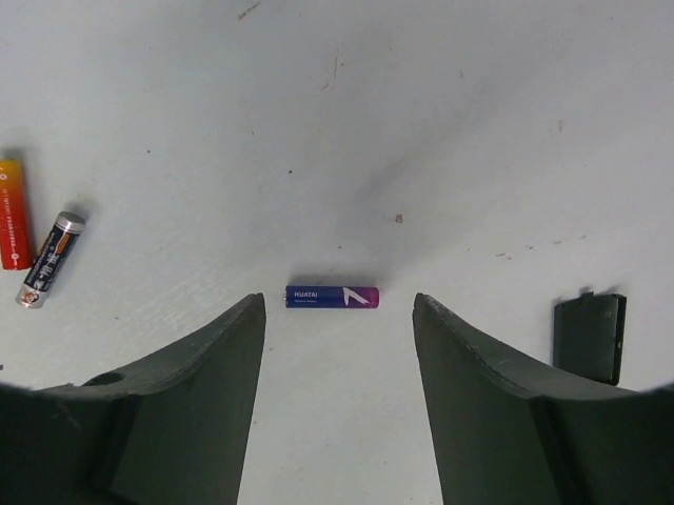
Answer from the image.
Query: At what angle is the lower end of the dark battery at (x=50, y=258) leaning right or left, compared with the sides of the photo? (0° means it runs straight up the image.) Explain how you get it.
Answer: Ends: lower (x=26, y=306); upper (x=74, y=213)
Result: 27° left
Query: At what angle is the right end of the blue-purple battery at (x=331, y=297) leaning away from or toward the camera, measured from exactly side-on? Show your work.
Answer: Ends: right (x=378, y=298); left (x=284, y=297)
Axis, left to right (right, down, forward): x=0.99, y=0.03, z=0.16
Result: 9° away
